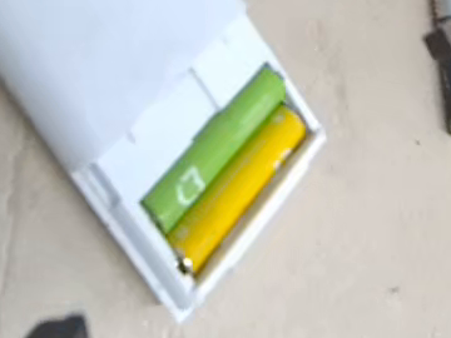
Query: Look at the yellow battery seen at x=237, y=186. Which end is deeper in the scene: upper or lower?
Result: upper
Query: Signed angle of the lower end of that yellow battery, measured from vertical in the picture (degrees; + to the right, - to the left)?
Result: -39
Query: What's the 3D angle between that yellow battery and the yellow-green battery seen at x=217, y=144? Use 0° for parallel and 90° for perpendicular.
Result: 1 degree
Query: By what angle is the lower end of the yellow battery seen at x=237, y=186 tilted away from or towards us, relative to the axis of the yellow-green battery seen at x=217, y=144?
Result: towards by 1 degree
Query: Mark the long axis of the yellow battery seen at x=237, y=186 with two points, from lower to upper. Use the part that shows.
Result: x=175, y=263 and x=295, y=113
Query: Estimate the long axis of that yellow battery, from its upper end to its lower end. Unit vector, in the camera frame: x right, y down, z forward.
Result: [-0.61, 0.67, -0.42]
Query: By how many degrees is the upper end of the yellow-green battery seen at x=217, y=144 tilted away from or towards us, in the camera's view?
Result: away by 25 degrees
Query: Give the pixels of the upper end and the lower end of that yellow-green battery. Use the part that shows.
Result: x=280, y=73 and x=150, y=220
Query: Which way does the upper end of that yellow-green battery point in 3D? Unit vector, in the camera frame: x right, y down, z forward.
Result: [0.63, -0.66, 0.41]
